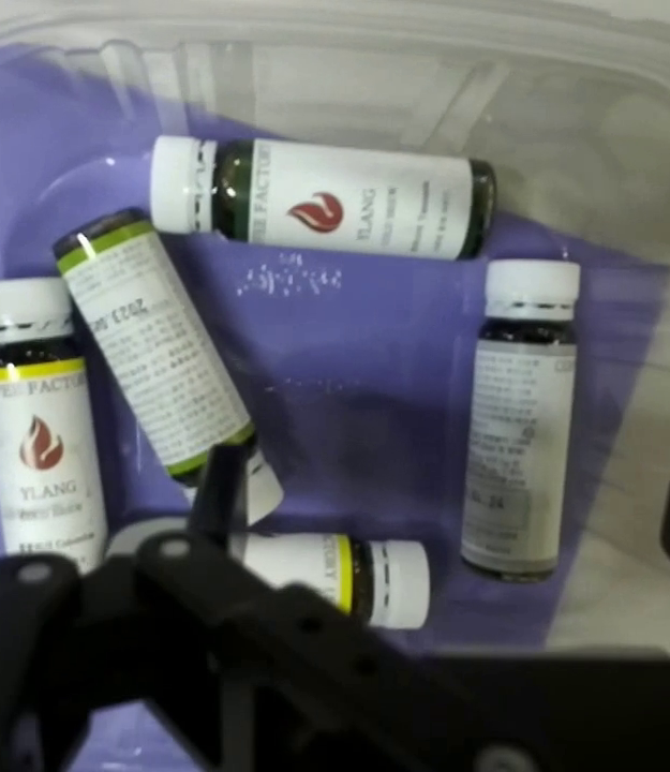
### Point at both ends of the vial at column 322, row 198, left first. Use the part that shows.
column 150, row 181 and column 494, row 215

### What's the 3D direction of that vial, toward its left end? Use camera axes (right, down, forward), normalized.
x=-0.99, y=-0.09, z=-0.05

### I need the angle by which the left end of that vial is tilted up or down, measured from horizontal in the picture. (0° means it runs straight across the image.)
6° up

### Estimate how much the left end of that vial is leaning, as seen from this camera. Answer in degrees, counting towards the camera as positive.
1

